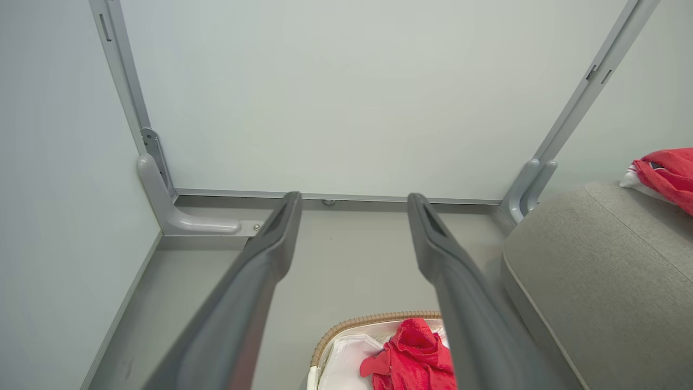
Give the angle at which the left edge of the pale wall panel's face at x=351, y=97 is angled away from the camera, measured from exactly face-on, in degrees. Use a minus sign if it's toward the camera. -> -9
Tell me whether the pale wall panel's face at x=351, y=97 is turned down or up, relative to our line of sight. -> Down.
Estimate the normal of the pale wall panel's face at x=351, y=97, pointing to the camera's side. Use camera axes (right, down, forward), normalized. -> (0.14, 0.64, -0.75)
